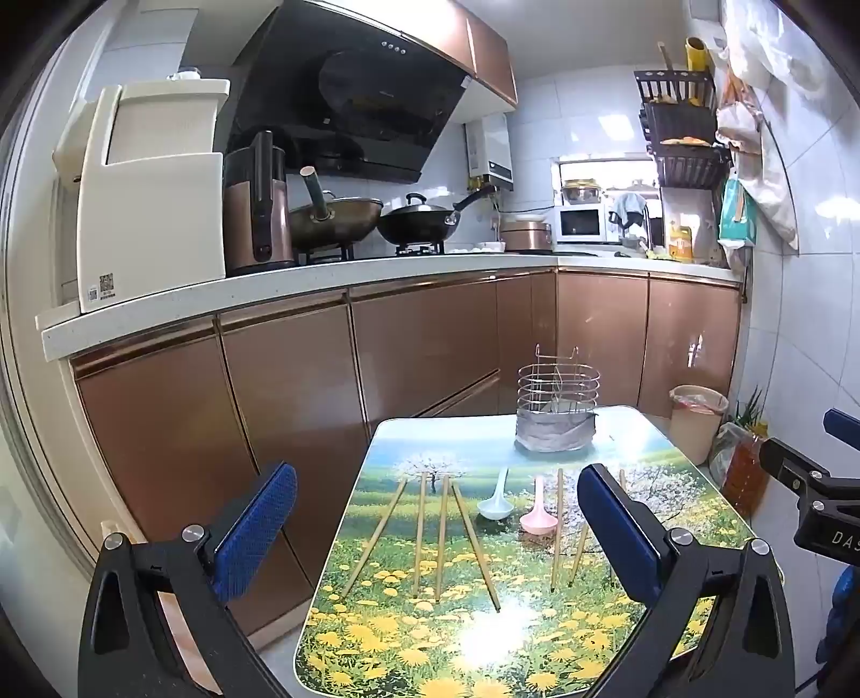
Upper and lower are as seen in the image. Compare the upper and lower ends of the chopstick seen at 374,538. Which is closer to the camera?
Lower
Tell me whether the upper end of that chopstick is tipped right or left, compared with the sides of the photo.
Right
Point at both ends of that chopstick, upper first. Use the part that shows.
405,479 and 343,596
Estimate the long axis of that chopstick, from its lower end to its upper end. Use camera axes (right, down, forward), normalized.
[0.24, -0.25, 0.94]
